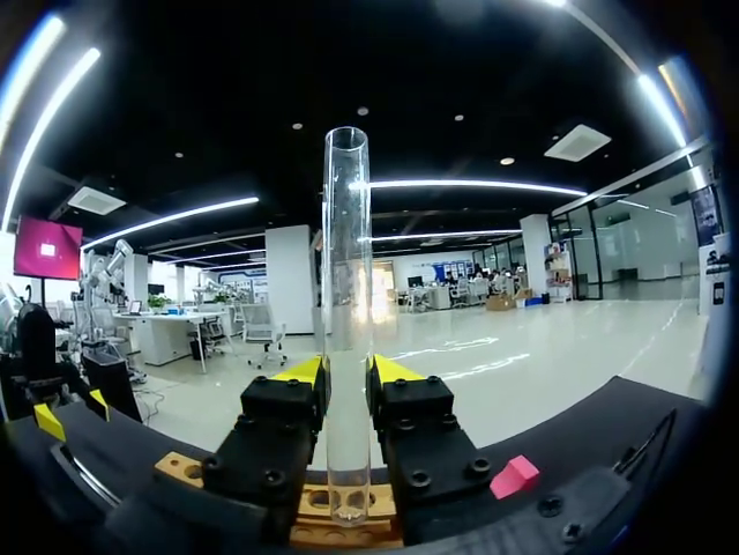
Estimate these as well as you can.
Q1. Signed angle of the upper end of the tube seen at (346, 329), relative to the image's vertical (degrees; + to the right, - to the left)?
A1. -1

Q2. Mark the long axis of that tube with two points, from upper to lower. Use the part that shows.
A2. (344, 127) and (354, 525)

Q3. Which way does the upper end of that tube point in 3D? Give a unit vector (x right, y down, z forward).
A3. [-0.03, -0.99, 0.12]

